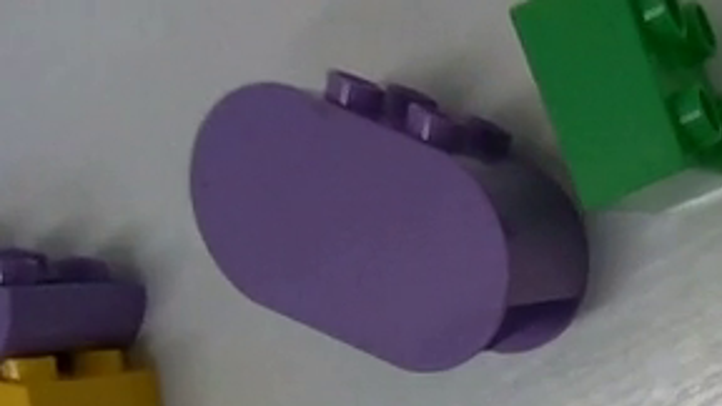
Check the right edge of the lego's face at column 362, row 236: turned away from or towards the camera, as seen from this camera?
towards the camera
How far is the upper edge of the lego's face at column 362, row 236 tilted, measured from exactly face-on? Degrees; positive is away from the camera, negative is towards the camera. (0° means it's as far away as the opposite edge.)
-3
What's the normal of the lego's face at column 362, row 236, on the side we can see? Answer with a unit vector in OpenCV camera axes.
(-0.59, 0.02, -0.81)
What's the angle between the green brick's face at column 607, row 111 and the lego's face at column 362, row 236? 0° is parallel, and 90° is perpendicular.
2 degrees
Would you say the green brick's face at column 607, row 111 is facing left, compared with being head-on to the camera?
yes
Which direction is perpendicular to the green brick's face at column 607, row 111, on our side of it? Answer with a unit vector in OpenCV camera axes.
(-0.57, 0.03, -0.82)
